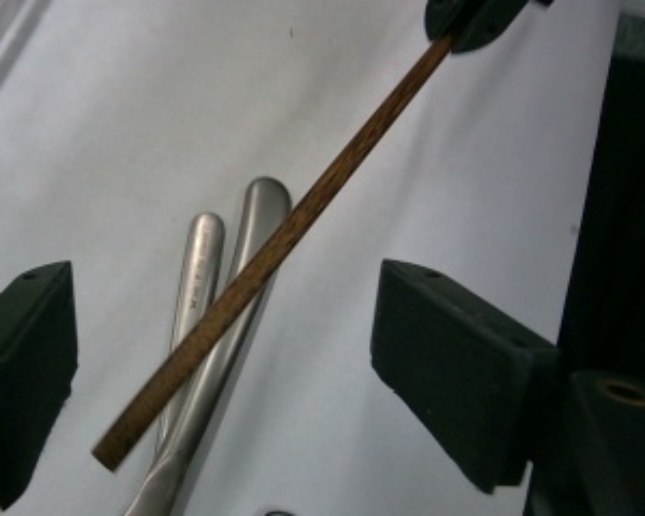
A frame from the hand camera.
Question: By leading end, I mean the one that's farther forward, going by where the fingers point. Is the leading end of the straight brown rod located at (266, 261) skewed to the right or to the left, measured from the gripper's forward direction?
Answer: right

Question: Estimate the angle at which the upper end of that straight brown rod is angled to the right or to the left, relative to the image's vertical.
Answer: right by 39°

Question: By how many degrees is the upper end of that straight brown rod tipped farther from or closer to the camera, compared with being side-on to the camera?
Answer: farther by 30°

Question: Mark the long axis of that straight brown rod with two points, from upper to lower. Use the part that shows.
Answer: (449, 36) and (101, 462)

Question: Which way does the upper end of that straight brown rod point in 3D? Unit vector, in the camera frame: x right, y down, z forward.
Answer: x=0.53, y=-0.72, z=0.45

